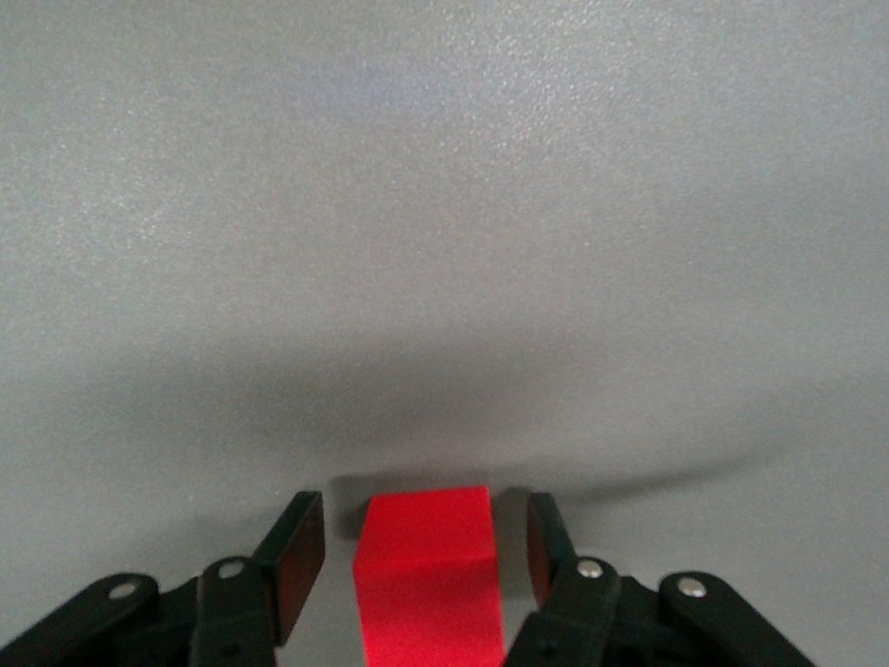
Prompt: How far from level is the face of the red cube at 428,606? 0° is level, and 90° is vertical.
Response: 1 deg

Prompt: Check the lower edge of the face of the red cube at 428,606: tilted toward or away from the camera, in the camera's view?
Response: away

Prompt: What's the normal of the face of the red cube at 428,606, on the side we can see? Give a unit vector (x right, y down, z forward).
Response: [0.02, 0.17, -0.99]

